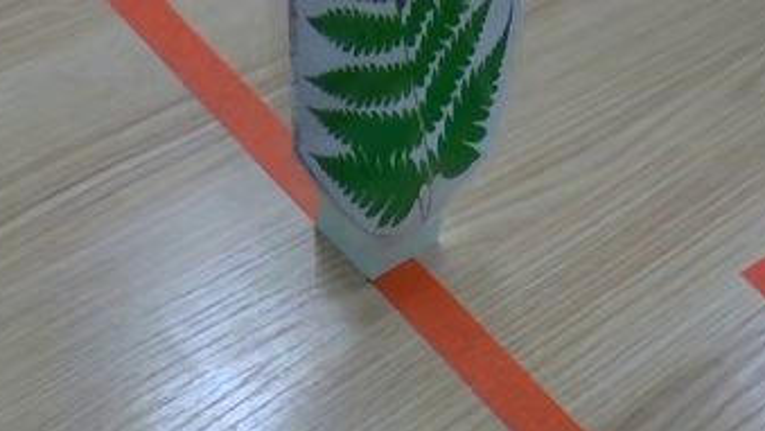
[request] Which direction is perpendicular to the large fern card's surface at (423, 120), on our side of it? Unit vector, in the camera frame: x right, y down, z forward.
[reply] [0.65, 0.39, -0.65]
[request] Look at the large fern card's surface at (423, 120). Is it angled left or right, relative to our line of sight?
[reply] Right
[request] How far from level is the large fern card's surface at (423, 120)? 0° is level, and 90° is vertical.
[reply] 74°
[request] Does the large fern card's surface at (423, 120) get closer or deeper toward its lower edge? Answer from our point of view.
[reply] Deeper
